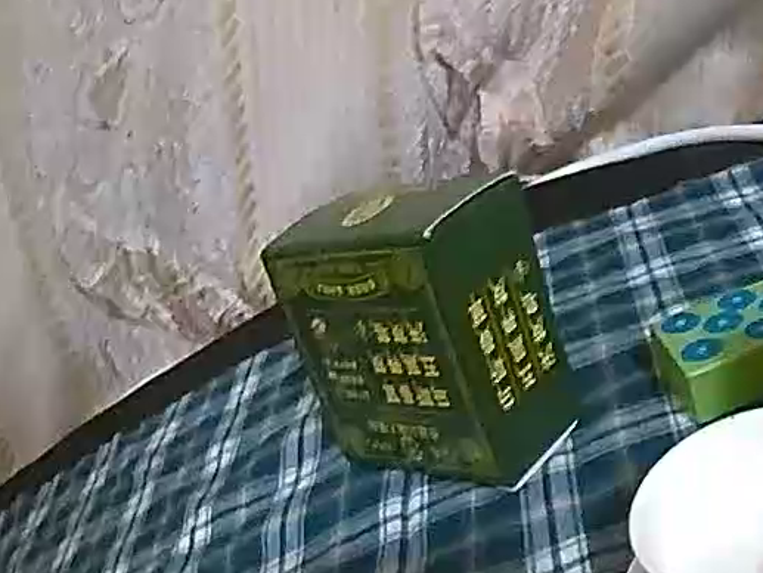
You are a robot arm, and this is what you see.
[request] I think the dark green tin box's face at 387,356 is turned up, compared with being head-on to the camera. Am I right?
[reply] no
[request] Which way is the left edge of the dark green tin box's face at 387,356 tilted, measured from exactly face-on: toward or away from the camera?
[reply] away
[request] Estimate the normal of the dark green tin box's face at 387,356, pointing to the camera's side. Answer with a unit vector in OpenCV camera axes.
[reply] x=-0.68, y=0.49, z=-0.55
